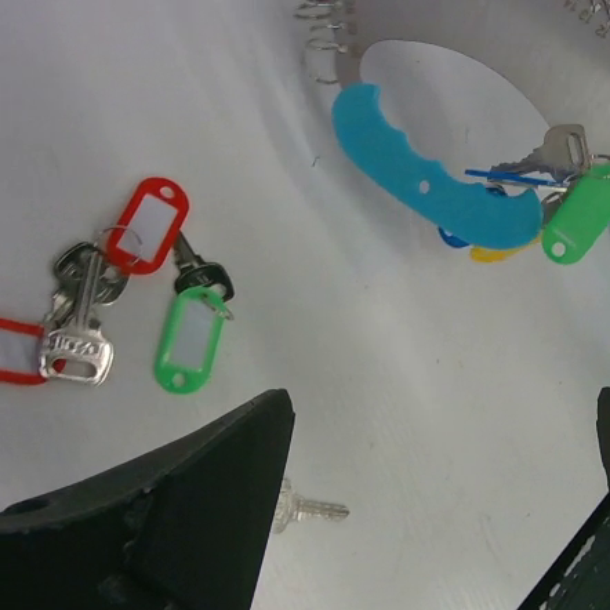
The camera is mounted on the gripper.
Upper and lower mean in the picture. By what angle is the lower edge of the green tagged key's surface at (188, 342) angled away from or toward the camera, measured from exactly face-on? 6 degrees toward
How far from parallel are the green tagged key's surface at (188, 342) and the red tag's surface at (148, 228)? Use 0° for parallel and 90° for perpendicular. 7 degrees
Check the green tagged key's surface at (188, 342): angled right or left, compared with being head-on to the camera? right
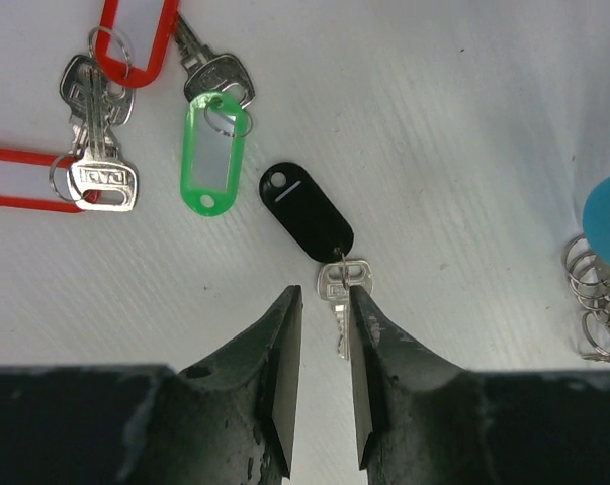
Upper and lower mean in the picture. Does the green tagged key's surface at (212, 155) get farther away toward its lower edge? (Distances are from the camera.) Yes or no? yes
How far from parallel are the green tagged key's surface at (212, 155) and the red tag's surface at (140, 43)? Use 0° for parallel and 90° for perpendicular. 7 degrees
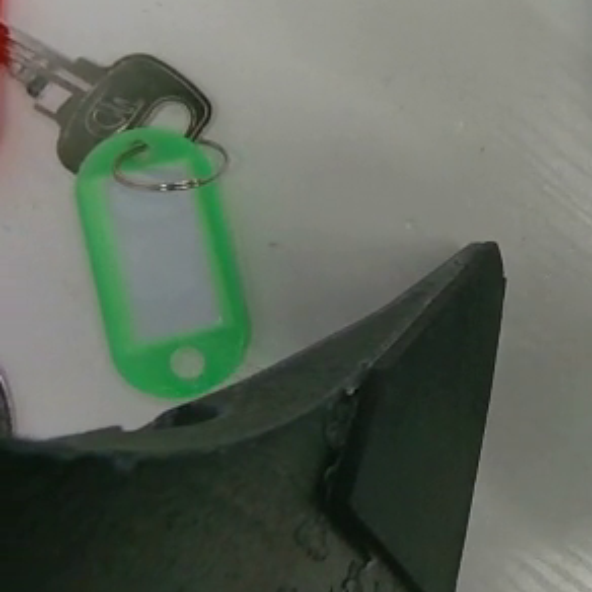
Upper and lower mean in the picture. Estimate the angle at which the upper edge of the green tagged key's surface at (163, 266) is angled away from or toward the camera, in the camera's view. 1 degree toward
